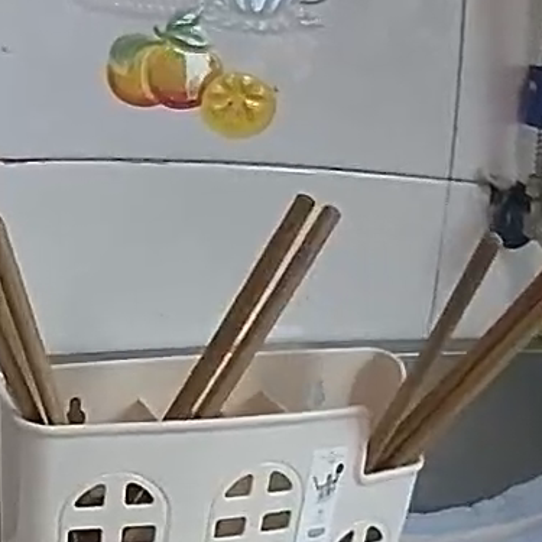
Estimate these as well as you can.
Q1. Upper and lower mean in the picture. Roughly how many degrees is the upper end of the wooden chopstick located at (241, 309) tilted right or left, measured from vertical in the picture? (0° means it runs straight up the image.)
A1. 31 degrees right.

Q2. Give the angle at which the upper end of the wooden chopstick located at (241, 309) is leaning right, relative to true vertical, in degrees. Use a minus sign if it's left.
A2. 24

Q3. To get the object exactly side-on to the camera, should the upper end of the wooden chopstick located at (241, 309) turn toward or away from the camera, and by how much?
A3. Turn it 17 degrees away from the camera.

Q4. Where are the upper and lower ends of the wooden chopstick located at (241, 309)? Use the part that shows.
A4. (309, 195) and (172, 422)

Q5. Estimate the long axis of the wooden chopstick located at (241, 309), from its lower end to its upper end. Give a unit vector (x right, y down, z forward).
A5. x=0.51, y=-0.83, z=-0.23

